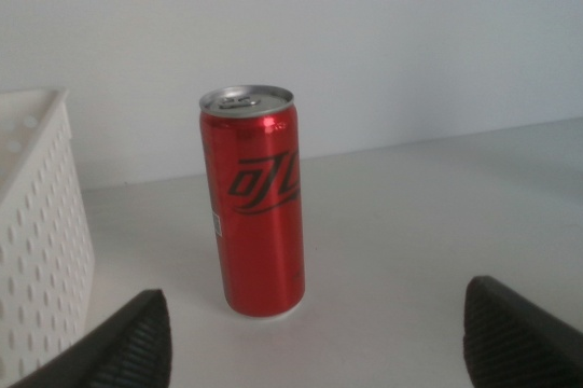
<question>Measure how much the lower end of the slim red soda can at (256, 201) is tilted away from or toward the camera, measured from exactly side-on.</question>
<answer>away by 34 deg</answer>
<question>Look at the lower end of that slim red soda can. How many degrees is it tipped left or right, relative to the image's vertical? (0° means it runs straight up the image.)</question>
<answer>right by 4 deg</answer>
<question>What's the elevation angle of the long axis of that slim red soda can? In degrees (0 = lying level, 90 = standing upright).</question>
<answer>86 deg</answer>
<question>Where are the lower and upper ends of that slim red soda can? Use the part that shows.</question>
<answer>(264, 316) and (248, 86)</answer>
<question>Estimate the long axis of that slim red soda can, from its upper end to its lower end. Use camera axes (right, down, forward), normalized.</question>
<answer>[0.02, 0.85, 0.53]</answer>
